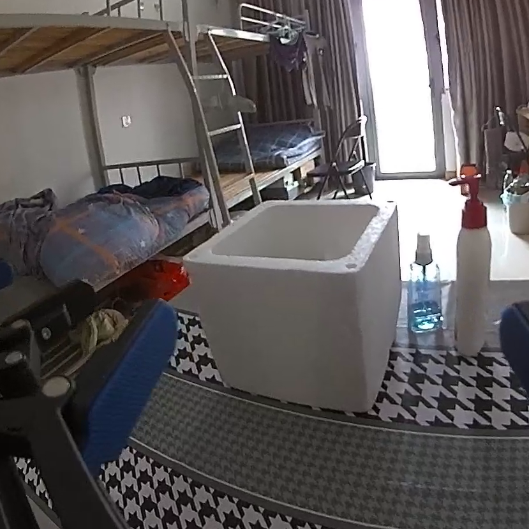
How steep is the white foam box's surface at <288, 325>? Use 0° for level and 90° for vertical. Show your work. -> Normal (right, down, forward): [-0.44, 0.46, -0.77]
Up: [-0.17, -0.90, -0.41]
Result: 89°
